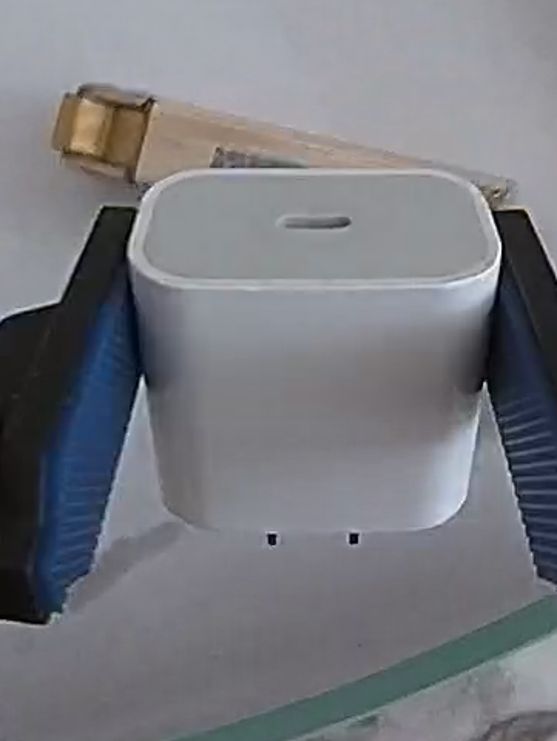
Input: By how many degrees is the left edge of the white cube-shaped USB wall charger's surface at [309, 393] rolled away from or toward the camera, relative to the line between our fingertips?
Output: away from the camera by 2°
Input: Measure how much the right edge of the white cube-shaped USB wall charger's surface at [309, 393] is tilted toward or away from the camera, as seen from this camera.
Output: toward the camera by 2°
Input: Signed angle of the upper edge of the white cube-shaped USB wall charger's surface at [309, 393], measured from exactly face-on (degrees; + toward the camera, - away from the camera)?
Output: 35
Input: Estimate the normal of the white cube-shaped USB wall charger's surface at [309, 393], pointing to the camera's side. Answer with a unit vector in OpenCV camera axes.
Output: [-0.06, 0.55, -0.83]
